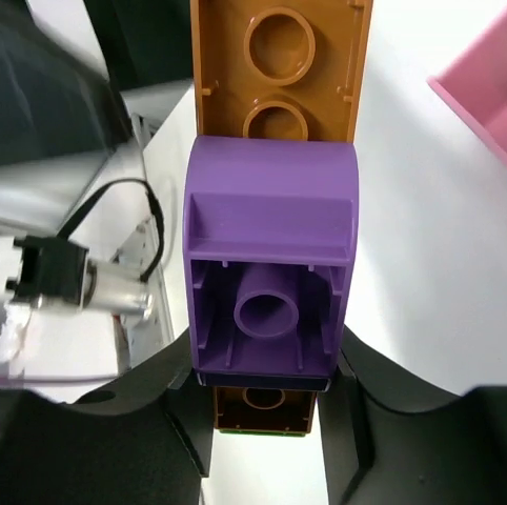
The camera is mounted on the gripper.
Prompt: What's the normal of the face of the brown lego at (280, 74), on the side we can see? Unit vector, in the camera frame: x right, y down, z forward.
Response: (-0.10, 0.48, -0.87)

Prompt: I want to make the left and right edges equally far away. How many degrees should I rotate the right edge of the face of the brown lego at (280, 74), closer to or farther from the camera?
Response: Turn it 3 degrees farther from the camera

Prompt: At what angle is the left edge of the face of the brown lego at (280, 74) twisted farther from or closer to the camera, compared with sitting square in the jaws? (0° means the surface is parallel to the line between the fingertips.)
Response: 4 degrees farther

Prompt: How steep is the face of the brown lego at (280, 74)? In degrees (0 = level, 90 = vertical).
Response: 57 degrees

